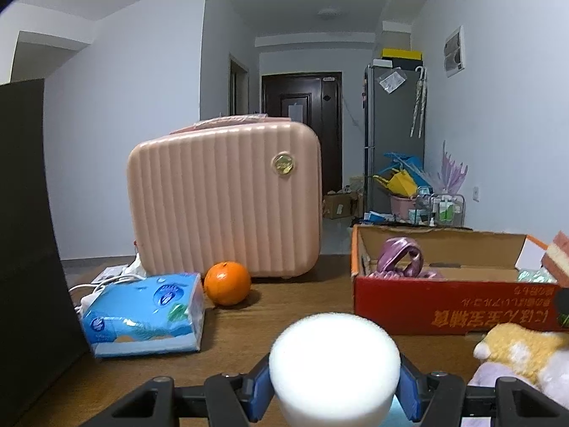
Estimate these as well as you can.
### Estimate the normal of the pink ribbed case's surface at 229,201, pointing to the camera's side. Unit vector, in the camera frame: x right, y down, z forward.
x=-0.10, y=0.20, z=-0.97

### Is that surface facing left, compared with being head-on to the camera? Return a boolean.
true

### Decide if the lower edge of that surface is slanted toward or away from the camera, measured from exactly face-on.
away

